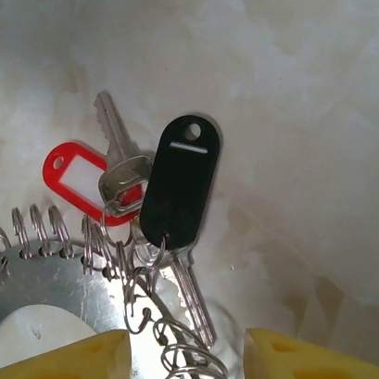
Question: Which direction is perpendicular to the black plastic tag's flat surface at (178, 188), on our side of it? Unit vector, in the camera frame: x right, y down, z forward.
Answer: (-0.26, -0.14, -0.95)

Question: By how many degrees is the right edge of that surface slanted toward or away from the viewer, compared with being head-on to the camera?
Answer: toward by 17°

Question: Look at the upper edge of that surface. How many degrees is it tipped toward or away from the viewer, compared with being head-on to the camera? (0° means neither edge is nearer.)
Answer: away by 9°

